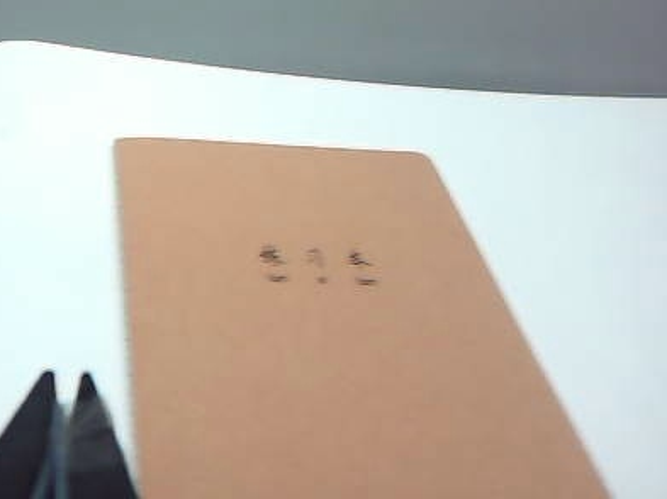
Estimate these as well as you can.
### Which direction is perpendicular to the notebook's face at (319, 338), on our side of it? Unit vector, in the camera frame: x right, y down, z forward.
(0.27, -0.66, -0.70)

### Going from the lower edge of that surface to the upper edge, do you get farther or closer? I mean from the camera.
Farther.

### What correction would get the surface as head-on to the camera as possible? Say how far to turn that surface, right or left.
Turn it 19 degrees left.

